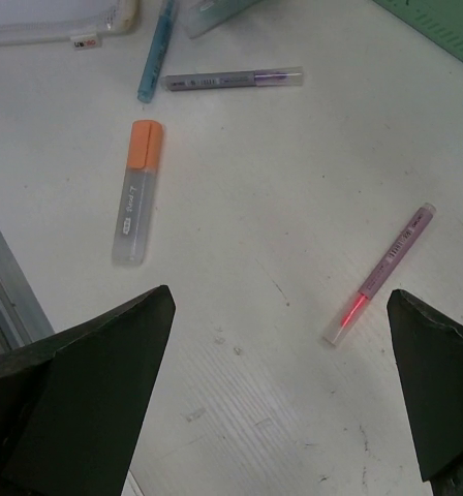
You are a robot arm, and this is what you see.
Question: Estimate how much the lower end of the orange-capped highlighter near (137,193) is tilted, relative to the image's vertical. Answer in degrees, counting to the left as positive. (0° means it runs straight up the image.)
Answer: 8

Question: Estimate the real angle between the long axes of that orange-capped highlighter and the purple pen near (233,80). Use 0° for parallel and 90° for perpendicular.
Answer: 85°

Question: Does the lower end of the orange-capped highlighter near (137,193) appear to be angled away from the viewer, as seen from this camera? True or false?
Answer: false

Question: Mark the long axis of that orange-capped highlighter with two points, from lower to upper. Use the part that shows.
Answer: (127,264) and (148,119)

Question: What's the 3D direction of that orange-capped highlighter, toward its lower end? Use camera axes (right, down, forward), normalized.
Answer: (-0.10, 0.98, -0.15)

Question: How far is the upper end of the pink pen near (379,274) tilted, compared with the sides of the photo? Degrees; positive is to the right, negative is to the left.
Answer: 37

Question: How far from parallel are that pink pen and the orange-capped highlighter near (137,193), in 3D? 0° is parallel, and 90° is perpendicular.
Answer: 33°

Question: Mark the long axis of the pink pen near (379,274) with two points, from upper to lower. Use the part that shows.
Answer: (431,205) and (329,342)

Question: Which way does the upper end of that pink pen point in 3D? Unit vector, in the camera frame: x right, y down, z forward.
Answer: (0.62, -0.78, 0.01)

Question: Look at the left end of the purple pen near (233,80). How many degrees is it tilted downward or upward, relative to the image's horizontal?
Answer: down by 4°

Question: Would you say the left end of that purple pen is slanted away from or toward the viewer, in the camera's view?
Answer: away

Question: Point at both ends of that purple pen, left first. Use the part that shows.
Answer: (161,84) and (303,75)

